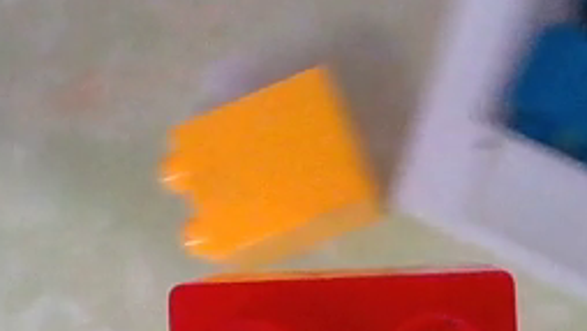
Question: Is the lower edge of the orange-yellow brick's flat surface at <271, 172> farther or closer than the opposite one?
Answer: closer

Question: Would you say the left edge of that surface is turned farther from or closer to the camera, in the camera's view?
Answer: farther from the camera

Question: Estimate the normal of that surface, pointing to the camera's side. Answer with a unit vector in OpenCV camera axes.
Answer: [-0.20, -0.21, -0.96]

